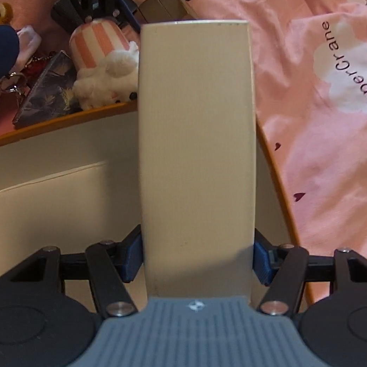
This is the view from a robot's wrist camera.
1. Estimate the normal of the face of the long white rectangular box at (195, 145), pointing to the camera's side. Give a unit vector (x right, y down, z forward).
x=-0.04, y=0.15, z=-0.99
